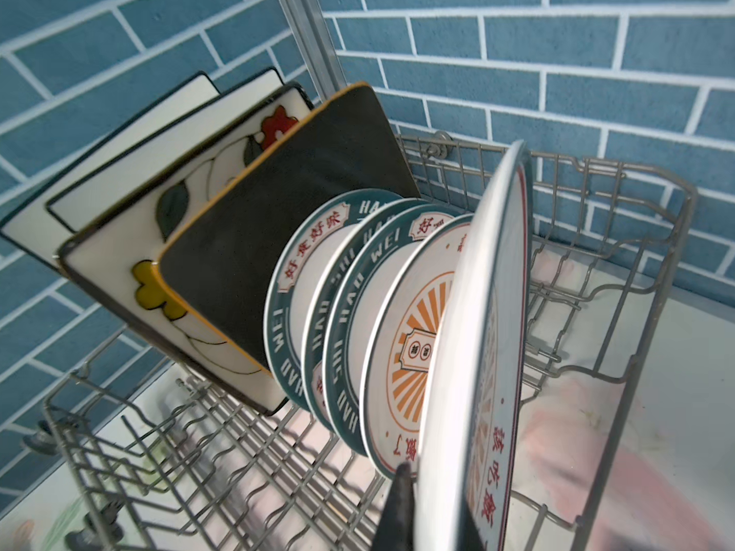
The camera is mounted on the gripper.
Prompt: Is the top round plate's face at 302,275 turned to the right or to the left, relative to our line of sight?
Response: To the right

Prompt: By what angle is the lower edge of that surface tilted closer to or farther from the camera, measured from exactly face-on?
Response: 7° farther from the camera

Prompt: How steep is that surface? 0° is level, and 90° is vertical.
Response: 68°

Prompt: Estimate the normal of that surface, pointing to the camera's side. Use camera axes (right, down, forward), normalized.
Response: (0.48, 0.12, -0.87)

